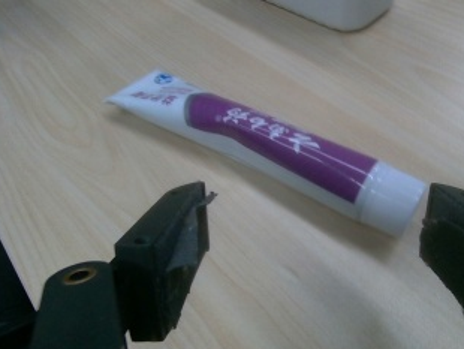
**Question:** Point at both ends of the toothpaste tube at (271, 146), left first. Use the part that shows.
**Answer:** (116, 78) and (414, 210)

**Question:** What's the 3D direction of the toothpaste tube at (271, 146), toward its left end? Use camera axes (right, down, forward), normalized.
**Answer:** (-0.74, -0.39, 0.54)

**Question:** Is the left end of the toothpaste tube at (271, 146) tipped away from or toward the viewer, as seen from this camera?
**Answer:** away from the viewer

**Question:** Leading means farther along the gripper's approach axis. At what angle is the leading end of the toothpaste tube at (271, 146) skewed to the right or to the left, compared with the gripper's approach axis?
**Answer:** 58 degrees to the left

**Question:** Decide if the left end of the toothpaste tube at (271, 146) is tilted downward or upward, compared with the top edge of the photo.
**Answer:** upward

